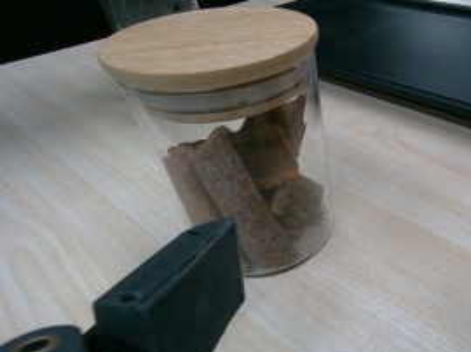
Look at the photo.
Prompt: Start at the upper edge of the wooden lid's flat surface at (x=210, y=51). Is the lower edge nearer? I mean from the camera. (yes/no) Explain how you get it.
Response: Normal (right, down, forward): x=-0.23, y=-0.79, z=-0.57
Result: Yes

